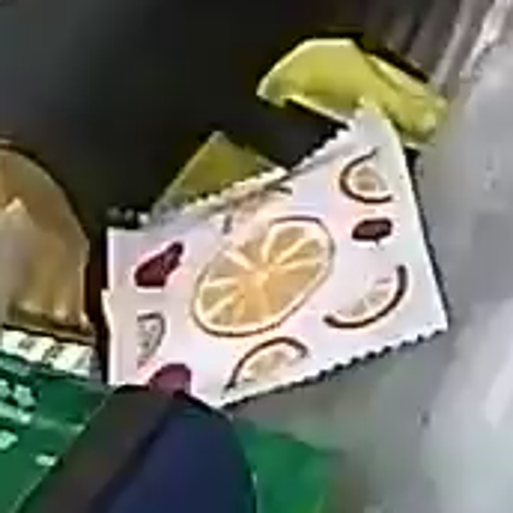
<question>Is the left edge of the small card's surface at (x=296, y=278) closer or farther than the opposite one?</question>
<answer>Farther</answer>
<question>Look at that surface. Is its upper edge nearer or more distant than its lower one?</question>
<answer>More distant</answer>
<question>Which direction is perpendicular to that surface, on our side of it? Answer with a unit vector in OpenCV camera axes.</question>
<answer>[-0.45, -0.64, -0.62]</answer>
